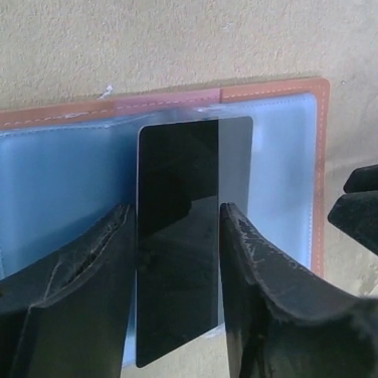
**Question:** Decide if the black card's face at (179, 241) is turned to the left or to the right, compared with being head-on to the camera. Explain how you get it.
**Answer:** Normal (right, down, forward): (0.55, 0.26, -0.79)
Result: right

